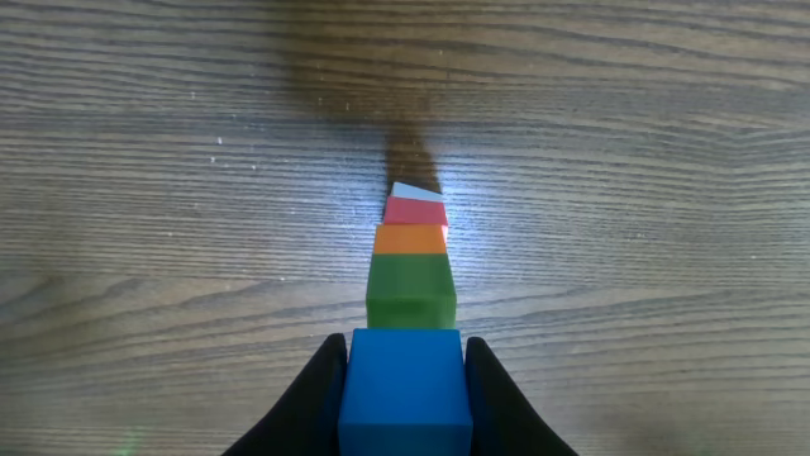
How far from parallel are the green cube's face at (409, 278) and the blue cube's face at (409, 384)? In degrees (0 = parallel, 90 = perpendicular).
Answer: 4°
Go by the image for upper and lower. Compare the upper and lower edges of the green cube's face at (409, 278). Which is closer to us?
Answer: the lower edge
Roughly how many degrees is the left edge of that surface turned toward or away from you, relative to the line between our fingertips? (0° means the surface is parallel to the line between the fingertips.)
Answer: away from me by 2°
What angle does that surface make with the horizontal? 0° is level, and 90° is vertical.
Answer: 83°
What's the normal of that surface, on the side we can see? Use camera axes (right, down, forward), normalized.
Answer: [-0.02, -0.87, -0.50]
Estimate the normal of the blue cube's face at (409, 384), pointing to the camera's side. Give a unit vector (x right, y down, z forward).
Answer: [0.00, -0.83, -0.56]
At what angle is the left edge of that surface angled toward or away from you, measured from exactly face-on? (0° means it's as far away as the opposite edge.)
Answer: toward me by 1°
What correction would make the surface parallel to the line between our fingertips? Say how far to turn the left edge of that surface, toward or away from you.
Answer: turn it toward me by 1°
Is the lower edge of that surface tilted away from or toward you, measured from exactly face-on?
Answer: toward me
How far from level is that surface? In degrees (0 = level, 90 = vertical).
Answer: 79°
